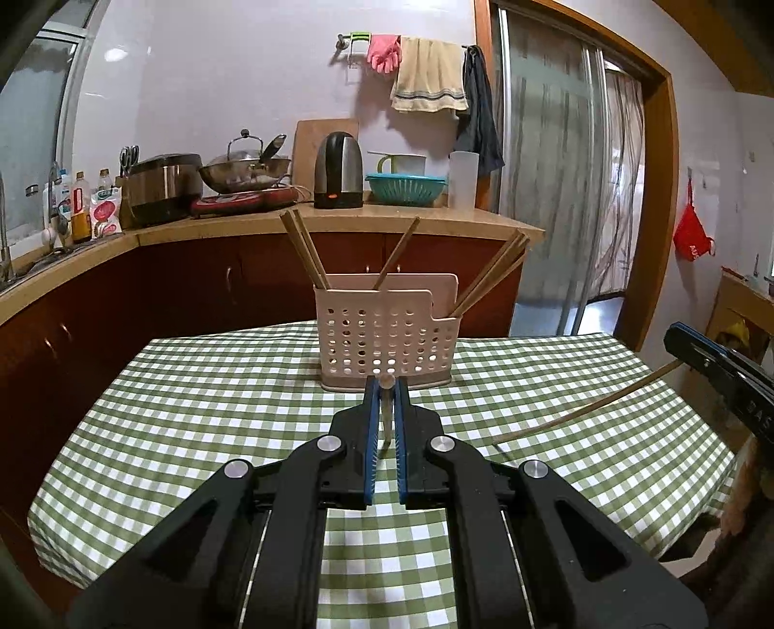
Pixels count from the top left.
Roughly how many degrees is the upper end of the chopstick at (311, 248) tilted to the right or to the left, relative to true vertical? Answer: left by 20 degrees
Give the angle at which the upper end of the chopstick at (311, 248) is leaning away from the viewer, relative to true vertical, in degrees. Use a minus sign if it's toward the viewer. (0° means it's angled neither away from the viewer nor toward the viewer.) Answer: -14
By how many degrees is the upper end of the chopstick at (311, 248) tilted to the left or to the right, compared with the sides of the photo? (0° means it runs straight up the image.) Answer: left by 23 degrees
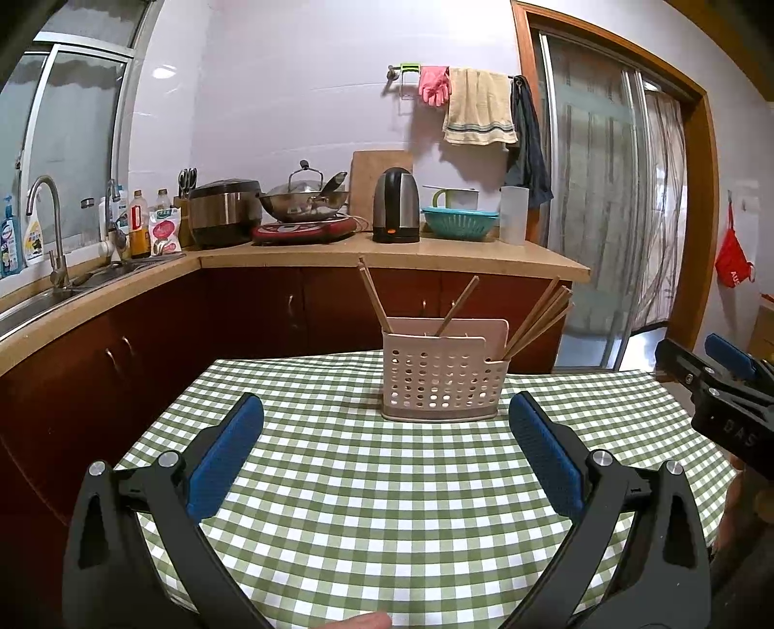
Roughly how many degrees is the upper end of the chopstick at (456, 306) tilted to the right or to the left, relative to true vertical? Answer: right by 28 degrees
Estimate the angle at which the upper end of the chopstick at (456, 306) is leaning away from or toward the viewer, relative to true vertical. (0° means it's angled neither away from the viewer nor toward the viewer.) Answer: toward by 8 degrees
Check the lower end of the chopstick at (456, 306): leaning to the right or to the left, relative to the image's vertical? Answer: left
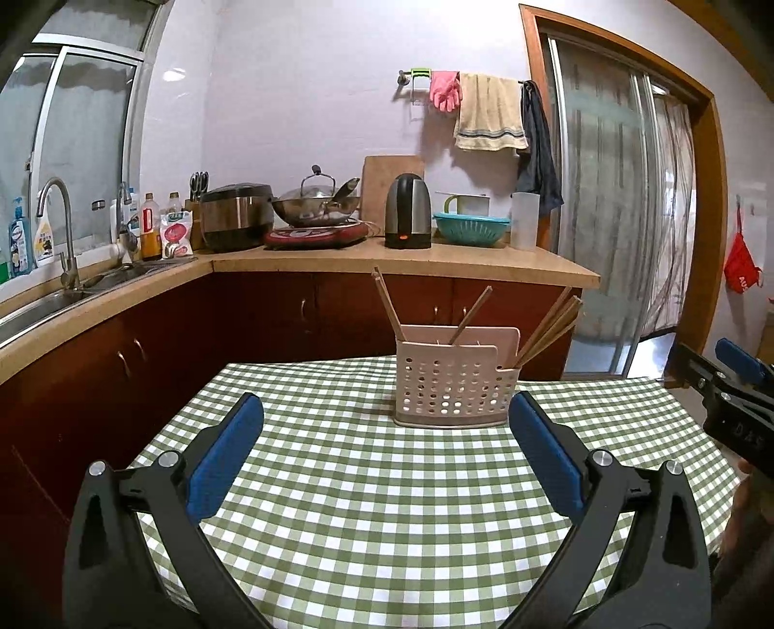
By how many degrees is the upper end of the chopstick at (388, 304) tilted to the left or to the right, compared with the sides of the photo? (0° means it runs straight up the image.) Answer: left by 21 degrees
